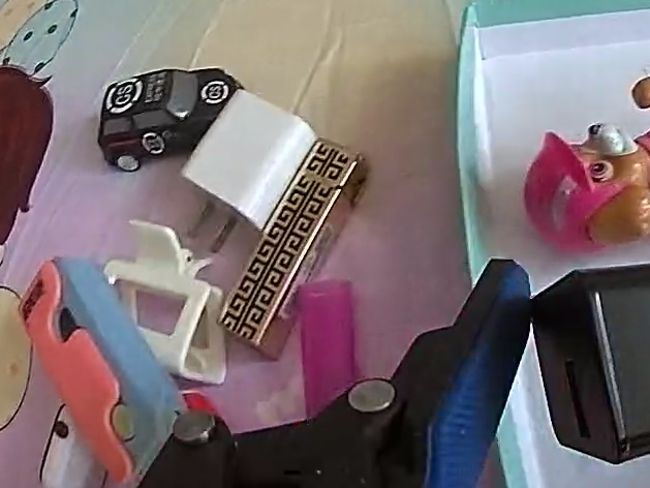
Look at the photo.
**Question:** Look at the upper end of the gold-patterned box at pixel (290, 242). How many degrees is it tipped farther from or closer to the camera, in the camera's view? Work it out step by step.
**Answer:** Ends: upper (347, 146); lower (238, 339)
Axis, lower to upper (right, down, forward): x=0.51, y=-0.84, z=0.21
Result: 11° farther

